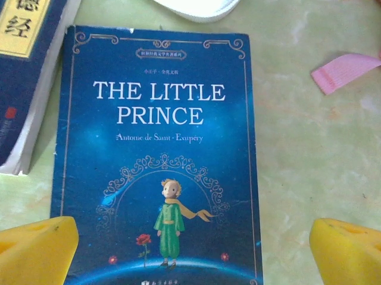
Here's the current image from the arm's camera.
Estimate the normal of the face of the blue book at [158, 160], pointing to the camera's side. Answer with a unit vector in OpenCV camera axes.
x=0.12, y=-0.17, z=-0.98
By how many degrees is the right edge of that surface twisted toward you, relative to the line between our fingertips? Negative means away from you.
-8
